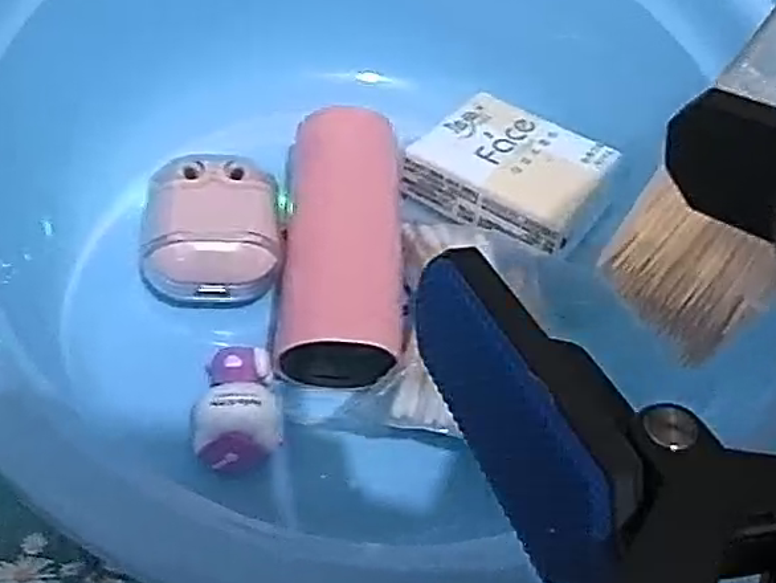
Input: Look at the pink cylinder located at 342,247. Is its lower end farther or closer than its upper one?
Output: Closer.
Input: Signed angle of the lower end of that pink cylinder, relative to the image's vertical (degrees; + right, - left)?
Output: -4
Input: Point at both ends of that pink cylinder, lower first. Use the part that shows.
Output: 330,386 and 349,106
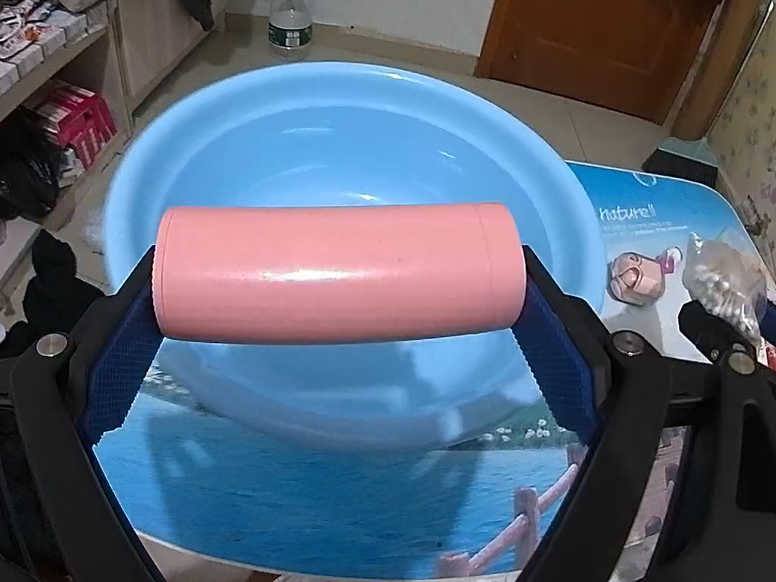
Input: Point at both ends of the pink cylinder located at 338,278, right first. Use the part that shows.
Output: 525,265 and 152,273
